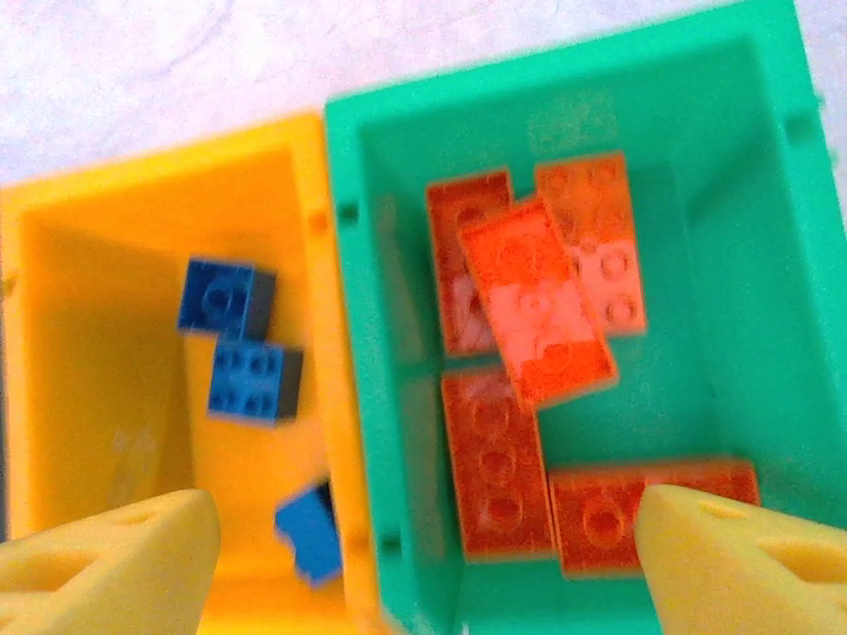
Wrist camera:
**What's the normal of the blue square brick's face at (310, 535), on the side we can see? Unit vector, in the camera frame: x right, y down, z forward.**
x=-0.22, y=-0.08, z=-0.97

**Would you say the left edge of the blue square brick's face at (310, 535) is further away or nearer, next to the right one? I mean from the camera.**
Further away

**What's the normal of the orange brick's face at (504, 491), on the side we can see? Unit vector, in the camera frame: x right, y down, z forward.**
x=-0.21, y=-0.11, z=-0.97

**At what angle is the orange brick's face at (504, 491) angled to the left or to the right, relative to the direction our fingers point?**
To the left by 14°

